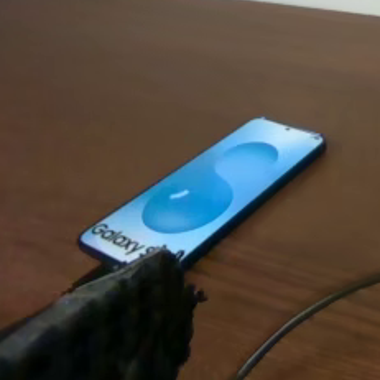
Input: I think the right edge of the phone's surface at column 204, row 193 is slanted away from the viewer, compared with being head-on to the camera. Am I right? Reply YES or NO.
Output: NO
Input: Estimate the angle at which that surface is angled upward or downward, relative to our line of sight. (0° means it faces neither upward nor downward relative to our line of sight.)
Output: up by 52°
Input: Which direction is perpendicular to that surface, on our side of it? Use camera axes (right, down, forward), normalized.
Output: [-0.22, -0.77, -0.59]
